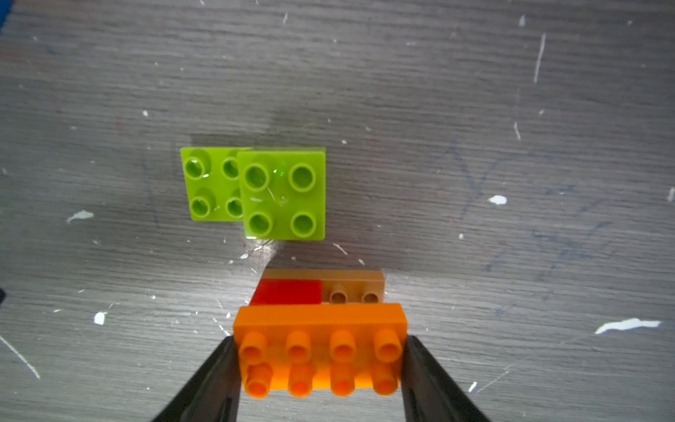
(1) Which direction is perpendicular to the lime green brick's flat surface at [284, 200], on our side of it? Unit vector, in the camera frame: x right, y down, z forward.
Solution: (-0.02, 0.35, -0.94)
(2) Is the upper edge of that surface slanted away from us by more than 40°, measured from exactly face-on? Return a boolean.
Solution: False
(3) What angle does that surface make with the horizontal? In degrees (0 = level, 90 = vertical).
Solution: 3°.
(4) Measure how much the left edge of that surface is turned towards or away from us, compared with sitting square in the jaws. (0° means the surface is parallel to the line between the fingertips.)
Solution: 2° away from us.
